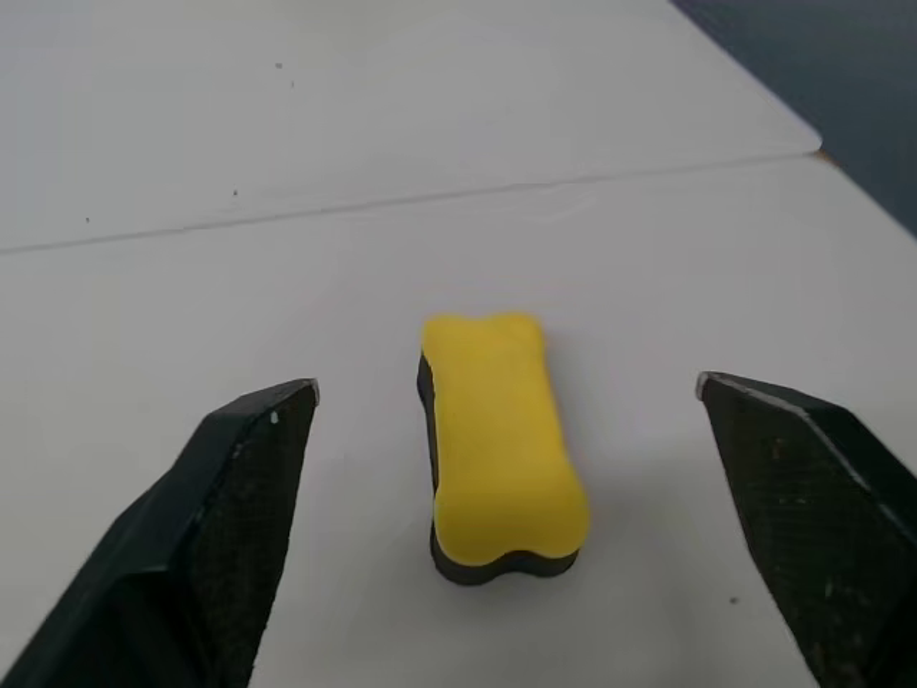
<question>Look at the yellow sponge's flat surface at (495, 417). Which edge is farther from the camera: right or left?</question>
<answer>The right edge.</answer>
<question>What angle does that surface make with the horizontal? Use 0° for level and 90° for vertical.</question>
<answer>4 degrees.</answer>
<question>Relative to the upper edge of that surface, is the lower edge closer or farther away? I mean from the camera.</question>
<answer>Closer.</answer>
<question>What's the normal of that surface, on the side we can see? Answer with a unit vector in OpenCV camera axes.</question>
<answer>[0.10, -0.65, -0.75]</answer>
